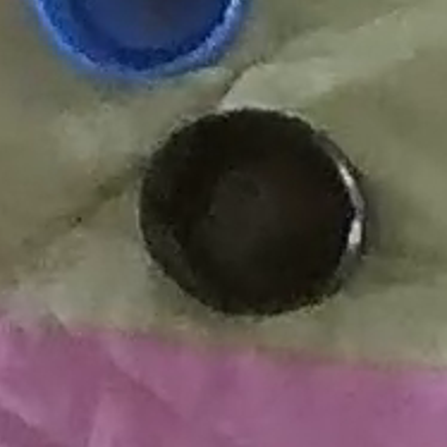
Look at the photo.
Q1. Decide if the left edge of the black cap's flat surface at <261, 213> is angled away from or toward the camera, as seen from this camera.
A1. away from the camera

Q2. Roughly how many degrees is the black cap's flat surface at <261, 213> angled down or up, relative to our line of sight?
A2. down by 5°

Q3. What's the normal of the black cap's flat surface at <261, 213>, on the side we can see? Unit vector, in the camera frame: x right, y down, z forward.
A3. (-0.21, 0.09, -0.97)

